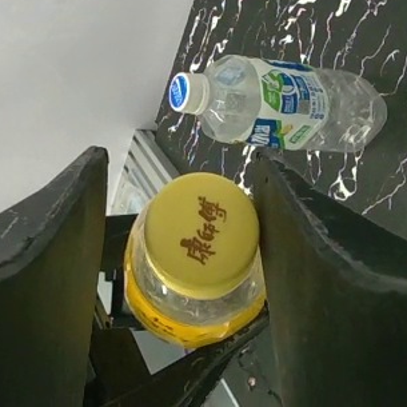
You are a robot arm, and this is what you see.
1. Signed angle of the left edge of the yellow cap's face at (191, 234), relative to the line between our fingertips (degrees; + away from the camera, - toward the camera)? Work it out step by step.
Normal (right, down, forward): (0.00, -0.03, -1.00)
Line between the fingertips: (1.00, -0.01, 0.02)
Result: 1
